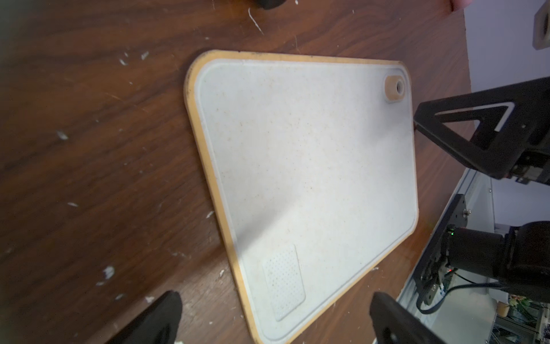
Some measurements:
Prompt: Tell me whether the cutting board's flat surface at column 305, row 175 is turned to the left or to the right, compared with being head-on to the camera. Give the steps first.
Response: Normal (right, down, forward): [0.54, 0.01, -0.84]
Result: Right

